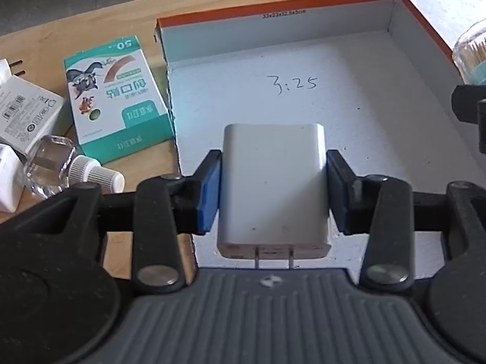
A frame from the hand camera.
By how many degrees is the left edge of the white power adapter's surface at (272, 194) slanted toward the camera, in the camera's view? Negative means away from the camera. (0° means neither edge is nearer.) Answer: -1
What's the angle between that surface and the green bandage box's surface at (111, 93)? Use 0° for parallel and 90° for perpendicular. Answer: 6°
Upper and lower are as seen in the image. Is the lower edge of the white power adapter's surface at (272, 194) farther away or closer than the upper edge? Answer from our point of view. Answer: Closer
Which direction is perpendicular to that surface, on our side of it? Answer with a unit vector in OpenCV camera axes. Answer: x=-0.08, y=-0.39, z=-0.92
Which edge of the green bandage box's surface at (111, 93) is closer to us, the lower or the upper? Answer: Lower
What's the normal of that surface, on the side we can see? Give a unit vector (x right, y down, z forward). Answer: x=-0.04, y=-0.49, z=-0.87
